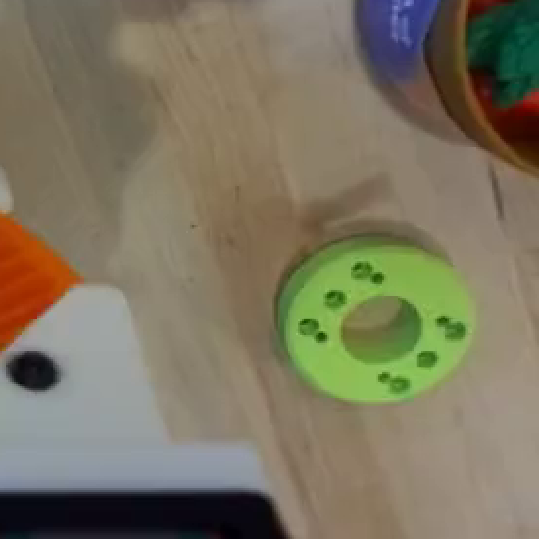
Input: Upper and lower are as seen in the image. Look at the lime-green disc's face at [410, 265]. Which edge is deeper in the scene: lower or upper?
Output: lower
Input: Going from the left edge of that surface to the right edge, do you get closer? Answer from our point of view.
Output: nope
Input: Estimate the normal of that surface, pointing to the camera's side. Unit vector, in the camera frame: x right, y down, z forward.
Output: [0.30, 0.37, -0.88]
